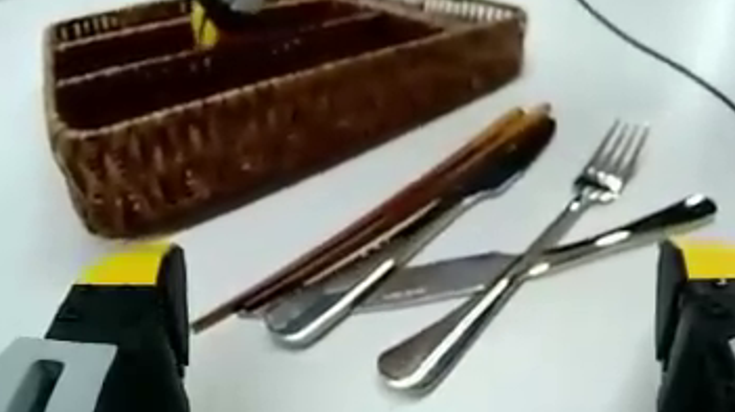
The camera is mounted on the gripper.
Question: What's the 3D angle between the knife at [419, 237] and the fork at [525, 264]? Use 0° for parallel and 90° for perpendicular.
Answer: 3 deg.

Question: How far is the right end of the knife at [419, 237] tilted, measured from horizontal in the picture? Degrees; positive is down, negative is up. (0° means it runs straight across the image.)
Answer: -37

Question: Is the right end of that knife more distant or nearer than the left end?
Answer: More distant.

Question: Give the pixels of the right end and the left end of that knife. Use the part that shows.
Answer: [555, 124] and [274, 337]

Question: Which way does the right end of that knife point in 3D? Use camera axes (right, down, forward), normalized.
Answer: [0.71, -0.44, 0.54]

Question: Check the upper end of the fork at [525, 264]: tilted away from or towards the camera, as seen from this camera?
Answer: Away.

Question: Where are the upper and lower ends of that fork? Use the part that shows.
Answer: [642, 123] and [390, 386]

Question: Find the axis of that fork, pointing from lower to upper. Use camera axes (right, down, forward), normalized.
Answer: [0.74, -0.42, 0.52]

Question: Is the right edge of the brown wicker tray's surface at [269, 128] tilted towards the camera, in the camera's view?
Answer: Nope.

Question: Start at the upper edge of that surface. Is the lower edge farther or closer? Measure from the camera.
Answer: Farther.

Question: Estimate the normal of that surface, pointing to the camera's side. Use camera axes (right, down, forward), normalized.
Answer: [0.64, 0.41, -0.65]

